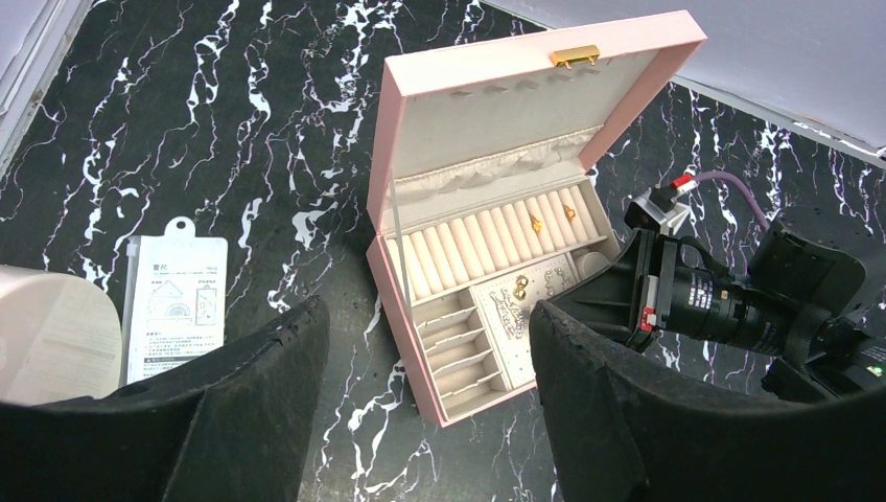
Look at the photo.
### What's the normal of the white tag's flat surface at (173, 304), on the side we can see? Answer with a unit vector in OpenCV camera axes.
(0.28, -0.26, -0.93)

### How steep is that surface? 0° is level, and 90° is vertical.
2 degrees

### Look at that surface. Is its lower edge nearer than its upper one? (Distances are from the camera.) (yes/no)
Yes

